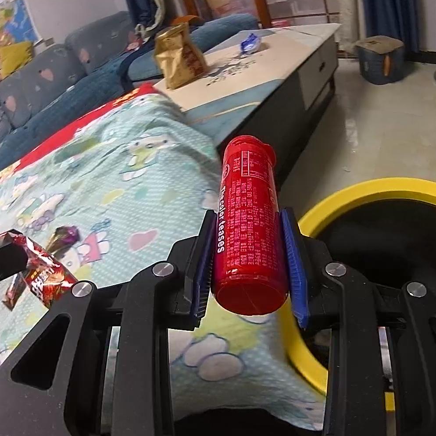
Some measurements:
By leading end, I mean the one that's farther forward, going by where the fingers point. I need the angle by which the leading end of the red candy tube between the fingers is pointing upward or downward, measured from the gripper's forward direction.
Up by 19°
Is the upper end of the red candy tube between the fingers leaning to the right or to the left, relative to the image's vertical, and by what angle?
Left by 1°
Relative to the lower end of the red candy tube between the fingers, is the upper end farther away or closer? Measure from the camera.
Farther away
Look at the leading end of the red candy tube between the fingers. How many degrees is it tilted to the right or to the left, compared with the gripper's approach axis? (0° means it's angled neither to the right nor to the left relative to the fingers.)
0°
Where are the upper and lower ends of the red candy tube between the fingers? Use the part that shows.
column 248, row 135 and column 250, row 315
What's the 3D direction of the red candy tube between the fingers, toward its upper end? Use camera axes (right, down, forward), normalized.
x=0.08, y=-0.73, z=0.68
